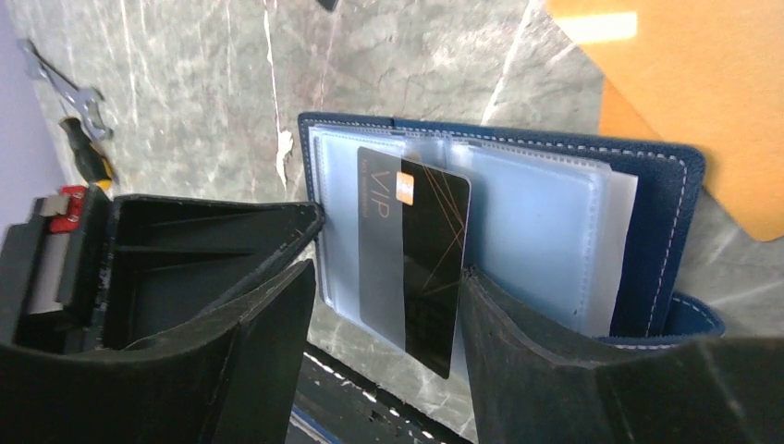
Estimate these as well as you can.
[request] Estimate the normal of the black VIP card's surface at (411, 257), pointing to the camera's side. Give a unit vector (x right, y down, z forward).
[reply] [-0.71, 0.29, -0.65]
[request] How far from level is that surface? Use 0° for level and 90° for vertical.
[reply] 6 degrees
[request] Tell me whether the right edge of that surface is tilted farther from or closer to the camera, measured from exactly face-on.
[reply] closer to the camera
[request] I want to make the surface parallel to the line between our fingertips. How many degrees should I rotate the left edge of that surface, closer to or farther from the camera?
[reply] turn it 44 degrees closer to the camera
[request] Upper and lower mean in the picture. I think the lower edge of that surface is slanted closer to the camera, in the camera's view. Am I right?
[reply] no
